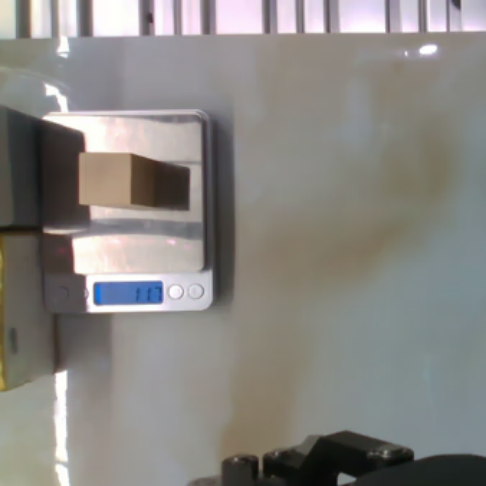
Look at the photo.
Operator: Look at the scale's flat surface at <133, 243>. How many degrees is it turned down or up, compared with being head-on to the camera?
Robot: 0 deg
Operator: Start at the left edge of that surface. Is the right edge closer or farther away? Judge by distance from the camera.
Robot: closer
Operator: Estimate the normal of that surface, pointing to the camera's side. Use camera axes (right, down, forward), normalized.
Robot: [-0.30, 0.00, -0.95]
